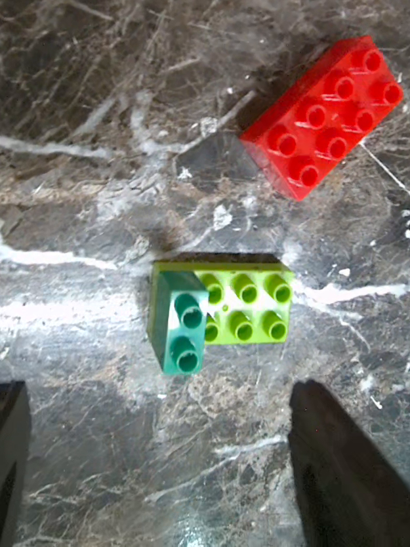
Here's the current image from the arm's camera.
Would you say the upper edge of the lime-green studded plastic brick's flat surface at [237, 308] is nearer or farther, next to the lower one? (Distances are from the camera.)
Nearer.
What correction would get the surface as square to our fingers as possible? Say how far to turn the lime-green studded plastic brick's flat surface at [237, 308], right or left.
Turn it 14 degrees left.
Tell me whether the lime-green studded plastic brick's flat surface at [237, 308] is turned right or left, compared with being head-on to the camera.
Right.
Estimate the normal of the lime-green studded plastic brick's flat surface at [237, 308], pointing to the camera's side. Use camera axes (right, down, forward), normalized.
x=0.32, y=0.34, z=-0.88
